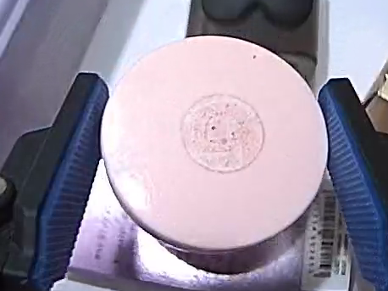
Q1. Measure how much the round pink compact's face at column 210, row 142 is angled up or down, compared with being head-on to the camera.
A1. 13 degrees up

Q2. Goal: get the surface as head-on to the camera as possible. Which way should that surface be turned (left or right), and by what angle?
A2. turn it 5 degrees left

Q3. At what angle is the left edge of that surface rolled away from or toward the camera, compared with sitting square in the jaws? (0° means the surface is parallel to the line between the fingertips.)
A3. 3 degrees toward the camera

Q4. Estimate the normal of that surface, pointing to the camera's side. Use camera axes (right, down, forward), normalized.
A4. (0.05, -0.21, -0.98)

